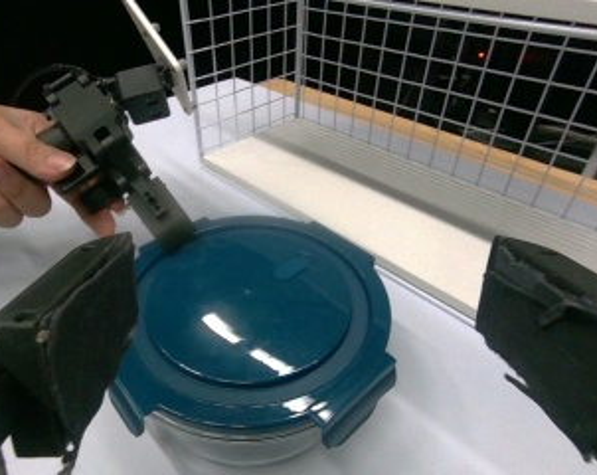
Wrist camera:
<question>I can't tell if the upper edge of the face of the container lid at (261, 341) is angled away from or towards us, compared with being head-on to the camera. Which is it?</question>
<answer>away</answer>
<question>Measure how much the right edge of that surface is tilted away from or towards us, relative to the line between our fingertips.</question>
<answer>1° towards</answer>
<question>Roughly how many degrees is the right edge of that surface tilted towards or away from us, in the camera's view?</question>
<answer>0°</answer>
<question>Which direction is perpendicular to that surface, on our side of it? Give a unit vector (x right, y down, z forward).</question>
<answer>[0.05, -0.78, -0.62]</answer>
